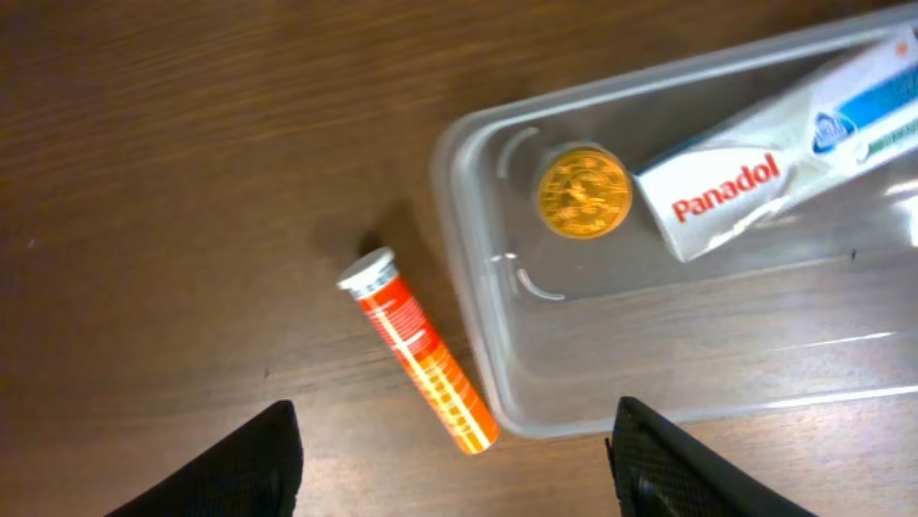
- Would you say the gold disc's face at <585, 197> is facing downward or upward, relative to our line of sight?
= down
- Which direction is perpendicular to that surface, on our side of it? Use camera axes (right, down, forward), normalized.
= (-0.15, 0.34, -0.93)
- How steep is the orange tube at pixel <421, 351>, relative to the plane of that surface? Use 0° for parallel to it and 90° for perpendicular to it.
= 5 degrees
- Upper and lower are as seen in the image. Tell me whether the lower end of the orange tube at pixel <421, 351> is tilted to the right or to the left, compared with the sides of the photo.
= right
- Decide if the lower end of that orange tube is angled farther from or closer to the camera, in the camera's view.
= farther
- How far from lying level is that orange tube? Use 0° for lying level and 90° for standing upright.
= 6 degrees
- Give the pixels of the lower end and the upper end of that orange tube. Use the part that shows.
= <488, 446> and <357, 261>
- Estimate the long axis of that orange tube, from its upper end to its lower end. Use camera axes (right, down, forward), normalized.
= (0.50, 0.81, 0.32)
